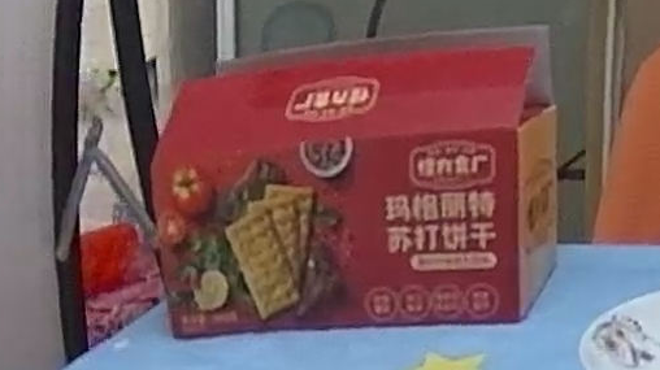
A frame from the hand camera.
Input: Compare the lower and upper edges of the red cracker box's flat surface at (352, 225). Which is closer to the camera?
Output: upper
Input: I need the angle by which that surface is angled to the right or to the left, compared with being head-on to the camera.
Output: 21° left
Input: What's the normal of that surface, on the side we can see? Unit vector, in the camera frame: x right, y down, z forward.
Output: x=-0.37, y=0.17, z=-0.91
